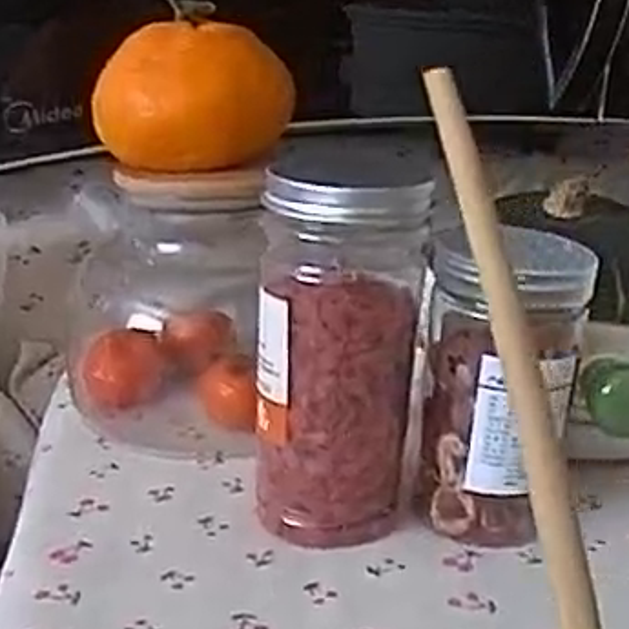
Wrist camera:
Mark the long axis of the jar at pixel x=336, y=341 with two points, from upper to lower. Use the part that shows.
x=349, y=140 and x=325, y=546

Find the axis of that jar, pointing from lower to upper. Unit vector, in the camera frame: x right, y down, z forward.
[0.04, -0.95, -0.32]

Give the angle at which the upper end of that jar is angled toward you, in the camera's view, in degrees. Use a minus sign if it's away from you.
21

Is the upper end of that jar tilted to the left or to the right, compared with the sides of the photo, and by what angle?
3° right

